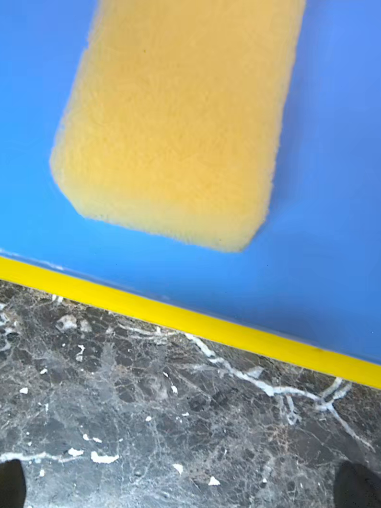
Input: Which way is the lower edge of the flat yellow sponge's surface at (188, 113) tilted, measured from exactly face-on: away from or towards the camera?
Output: Towards the camera.
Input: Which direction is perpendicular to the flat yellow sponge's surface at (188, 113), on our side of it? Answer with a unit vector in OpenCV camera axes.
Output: x=0.03, y=-0.28, z=-0.96
